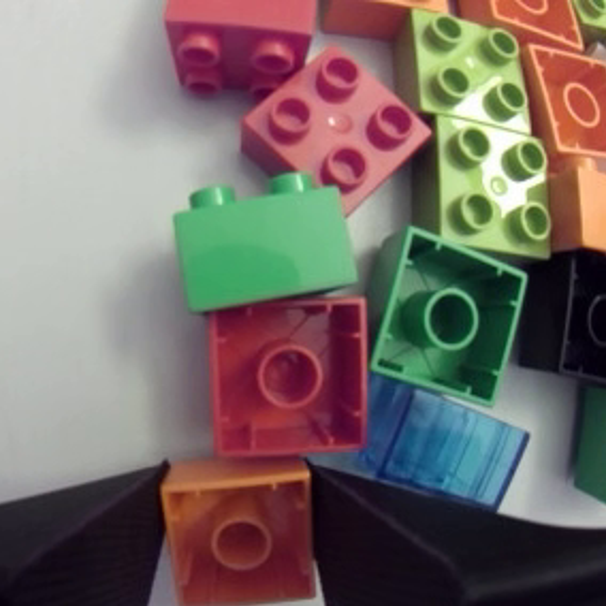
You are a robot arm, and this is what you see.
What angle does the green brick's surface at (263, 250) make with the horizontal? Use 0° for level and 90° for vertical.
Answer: 5 degrees
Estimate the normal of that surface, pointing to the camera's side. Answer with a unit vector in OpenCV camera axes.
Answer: [0.05, -0.04, -1.00]
